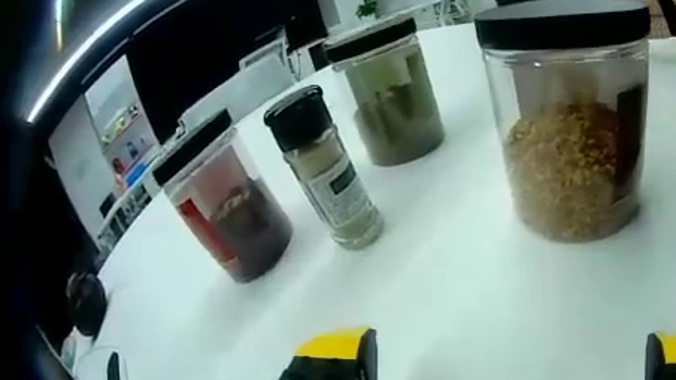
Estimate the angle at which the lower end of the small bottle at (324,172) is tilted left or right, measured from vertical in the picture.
Right by 28°
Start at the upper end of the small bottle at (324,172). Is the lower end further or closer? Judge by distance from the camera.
Further
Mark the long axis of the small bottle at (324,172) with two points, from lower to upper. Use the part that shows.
(367,245) and (287,96)
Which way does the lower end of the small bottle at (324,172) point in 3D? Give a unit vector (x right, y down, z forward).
x=0.46, y=0.78, z=0.42
